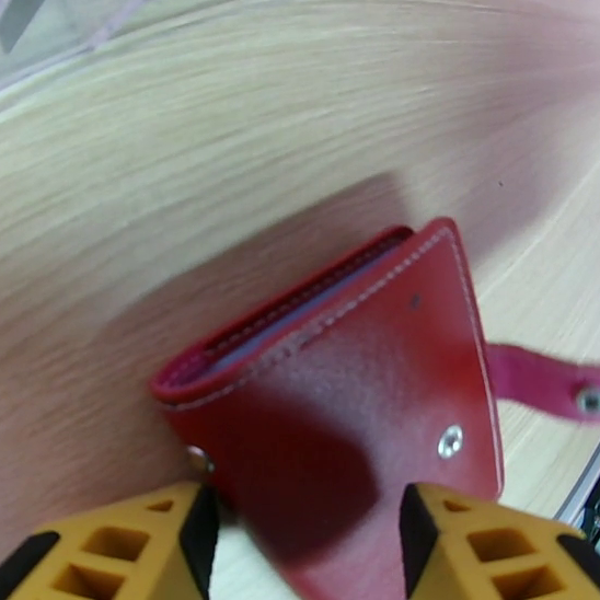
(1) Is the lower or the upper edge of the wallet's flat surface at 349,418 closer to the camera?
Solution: the upper edge
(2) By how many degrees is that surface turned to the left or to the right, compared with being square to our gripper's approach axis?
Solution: 32 degrees to the right
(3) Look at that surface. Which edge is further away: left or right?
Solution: the right edge
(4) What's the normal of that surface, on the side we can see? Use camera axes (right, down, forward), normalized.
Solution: (0.51, 0.12, -0.85)
